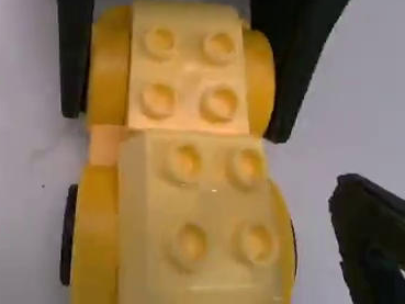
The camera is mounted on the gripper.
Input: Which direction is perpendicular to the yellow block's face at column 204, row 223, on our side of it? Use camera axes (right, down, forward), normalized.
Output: (0.24, -0.23, -0.94)
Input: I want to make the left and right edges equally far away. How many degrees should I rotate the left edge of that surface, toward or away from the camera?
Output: turn it 14° away from the camera
